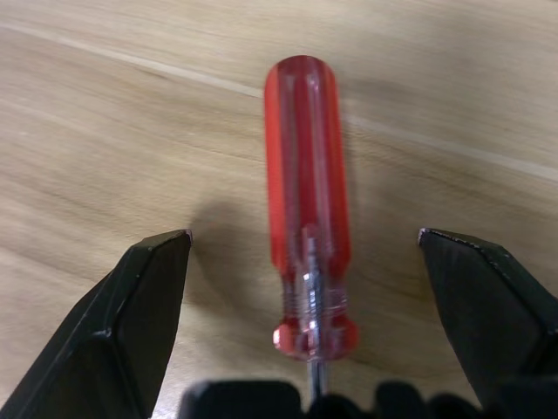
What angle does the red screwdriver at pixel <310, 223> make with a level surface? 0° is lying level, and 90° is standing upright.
4 deg

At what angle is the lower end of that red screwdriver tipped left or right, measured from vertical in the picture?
4 deg right

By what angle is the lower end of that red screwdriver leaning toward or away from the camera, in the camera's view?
11 deg toward the camera

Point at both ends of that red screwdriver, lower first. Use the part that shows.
<322, 398> and <297, 56>

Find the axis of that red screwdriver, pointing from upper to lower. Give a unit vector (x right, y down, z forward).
x=0.06, y=0.98, z=-0.20

